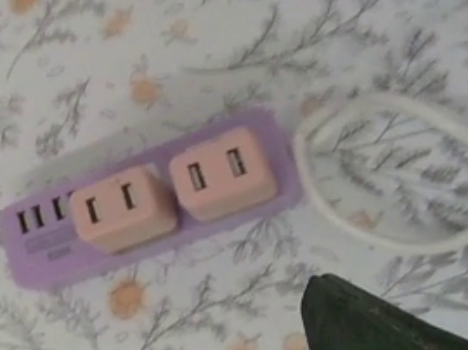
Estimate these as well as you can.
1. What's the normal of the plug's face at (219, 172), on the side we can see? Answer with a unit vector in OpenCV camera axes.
(-0.15, -0.16, -0.98)
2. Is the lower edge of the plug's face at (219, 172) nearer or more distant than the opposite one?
Nearer.
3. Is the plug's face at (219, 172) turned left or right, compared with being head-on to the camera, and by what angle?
Left by 10 degrees.
